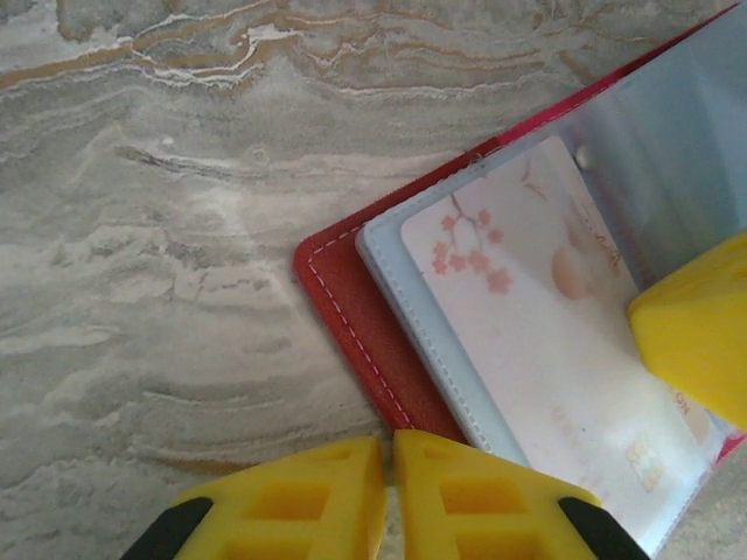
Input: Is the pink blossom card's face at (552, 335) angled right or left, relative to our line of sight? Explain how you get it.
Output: Normal (right, down, forward): x=0.38, y=-0.17, z=-0.91
Result: right
